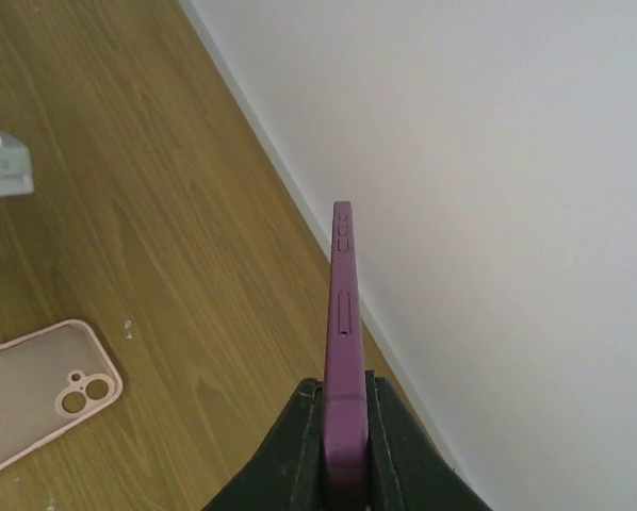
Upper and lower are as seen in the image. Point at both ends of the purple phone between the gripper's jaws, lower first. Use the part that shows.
(349, 510) and (340, 201)
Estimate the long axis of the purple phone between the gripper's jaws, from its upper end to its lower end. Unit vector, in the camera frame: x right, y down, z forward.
(-0.04, 0.46, -0.89)
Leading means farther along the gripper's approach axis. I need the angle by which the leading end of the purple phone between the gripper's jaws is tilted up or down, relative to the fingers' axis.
1 degree up
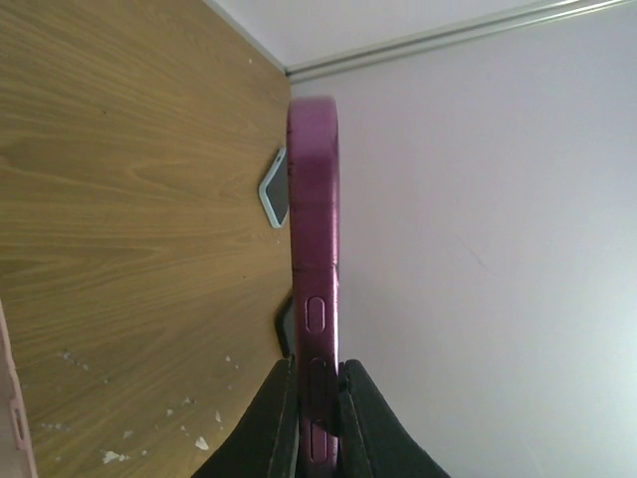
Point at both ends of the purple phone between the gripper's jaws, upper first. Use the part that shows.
(313, 97) and (319, 477)
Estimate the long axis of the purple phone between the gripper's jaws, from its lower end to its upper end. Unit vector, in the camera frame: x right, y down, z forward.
(-0.02, -0.99, -0.14)
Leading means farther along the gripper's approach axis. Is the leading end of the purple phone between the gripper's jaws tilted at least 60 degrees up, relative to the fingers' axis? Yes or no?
Yes
